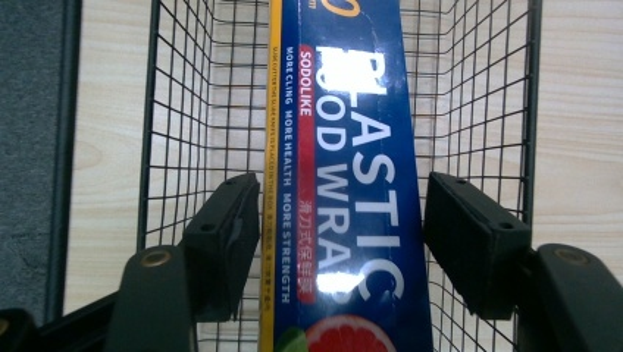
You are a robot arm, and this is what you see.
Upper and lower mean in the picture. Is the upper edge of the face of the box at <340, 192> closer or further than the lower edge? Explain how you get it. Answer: Normal (right, down, forward): (0.10, -0.30, -0.95)
Result: Further
